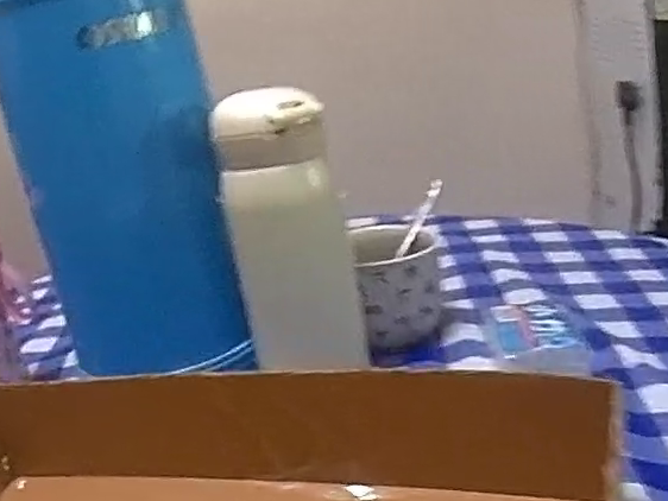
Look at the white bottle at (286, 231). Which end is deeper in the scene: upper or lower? Lower.
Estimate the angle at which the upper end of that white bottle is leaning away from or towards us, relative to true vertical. Towards by 1 degree.
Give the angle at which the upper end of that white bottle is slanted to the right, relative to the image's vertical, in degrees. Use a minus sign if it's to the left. -12
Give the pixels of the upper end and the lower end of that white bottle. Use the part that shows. (255, 88) and (314, 376)
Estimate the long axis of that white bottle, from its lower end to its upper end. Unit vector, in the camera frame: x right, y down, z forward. x=-0.15, y=-0.94, z=-0.31
